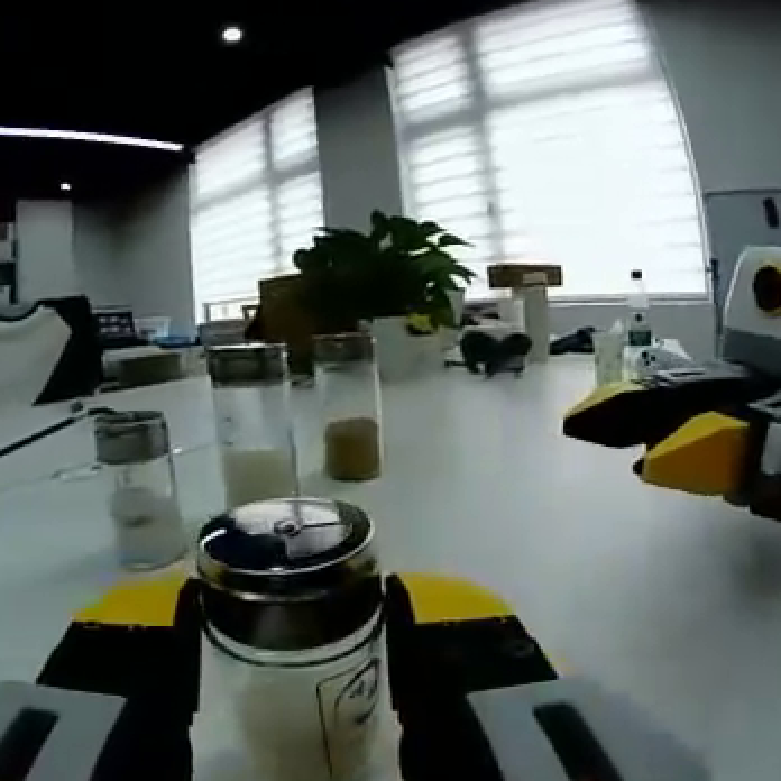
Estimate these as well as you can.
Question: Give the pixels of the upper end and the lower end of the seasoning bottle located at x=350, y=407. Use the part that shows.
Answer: x=342, y=334 and x=357, y=480

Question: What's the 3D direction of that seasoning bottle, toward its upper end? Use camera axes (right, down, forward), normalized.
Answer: x=-0.09, y=-0.98, z=-0.17

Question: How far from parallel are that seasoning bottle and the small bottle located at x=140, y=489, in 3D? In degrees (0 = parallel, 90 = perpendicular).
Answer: 2 deg.

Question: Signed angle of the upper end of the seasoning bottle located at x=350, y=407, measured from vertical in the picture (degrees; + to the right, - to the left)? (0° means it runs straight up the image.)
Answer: -6

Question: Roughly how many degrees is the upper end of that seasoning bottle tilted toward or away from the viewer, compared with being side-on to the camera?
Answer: 11 deg toward the viewer.

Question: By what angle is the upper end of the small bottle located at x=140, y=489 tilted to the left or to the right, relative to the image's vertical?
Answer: 12 deg to the left.

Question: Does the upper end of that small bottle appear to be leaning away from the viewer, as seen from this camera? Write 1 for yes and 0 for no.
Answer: 0

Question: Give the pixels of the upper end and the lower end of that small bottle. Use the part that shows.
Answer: x=126, y=411 and x=158, y=567

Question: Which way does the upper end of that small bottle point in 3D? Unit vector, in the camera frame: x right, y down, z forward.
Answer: x=-0.10, y=-0.99, z=-0.13

